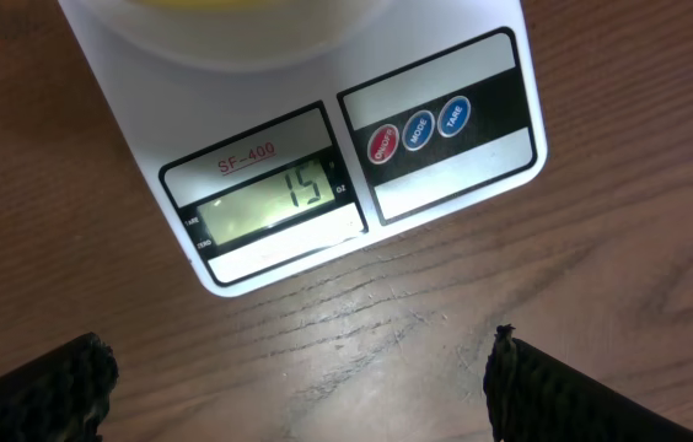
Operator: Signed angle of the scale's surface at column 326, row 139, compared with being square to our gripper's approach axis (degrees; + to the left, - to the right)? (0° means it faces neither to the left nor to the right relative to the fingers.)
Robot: -3
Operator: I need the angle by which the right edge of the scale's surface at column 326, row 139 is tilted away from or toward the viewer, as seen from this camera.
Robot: 7 deg away from the viewer
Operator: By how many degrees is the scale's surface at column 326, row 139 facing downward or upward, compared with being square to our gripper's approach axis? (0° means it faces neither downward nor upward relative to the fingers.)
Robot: 8 deg upward
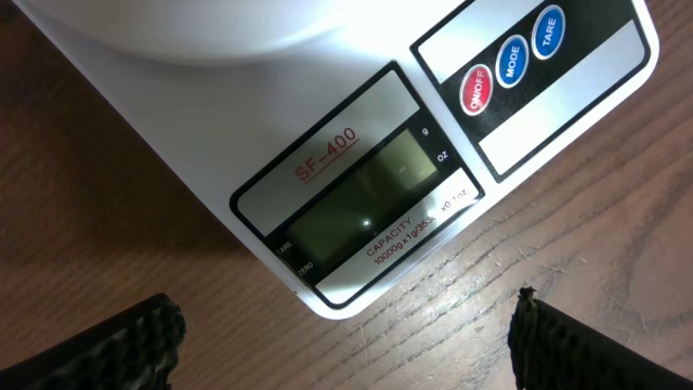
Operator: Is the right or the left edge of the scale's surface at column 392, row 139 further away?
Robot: the right edge
